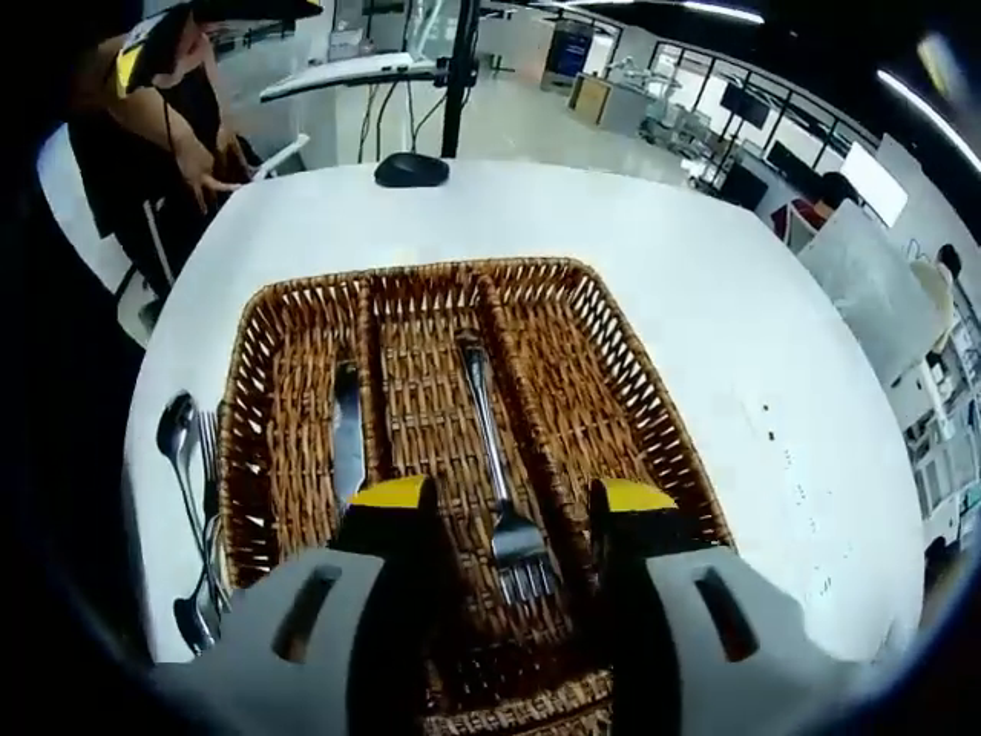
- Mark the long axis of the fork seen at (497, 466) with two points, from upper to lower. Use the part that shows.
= (466, 329) and (532, 600)
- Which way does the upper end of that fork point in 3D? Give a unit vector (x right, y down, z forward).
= [-0.21, -0.84, 0.51]
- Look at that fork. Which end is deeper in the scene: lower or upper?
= upper
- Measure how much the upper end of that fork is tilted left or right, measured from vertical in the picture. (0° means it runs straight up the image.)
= 14 degrees left
